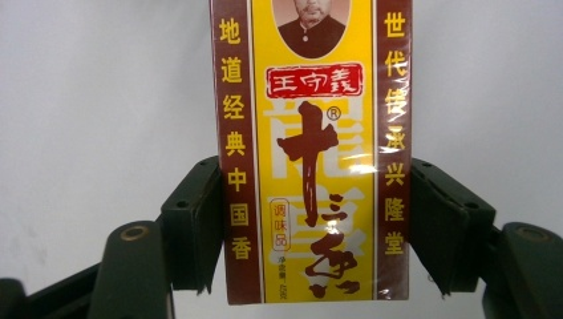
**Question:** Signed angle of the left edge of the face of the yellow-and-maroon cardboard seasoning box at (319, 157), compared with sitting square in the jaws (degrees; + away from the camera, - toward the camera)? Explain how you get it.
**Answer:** Normal (right, down, forward): [-0.03, 0.12, -0.99]
Line between the fingertips: [1.00, 0.00, 0.00]
Result: 2

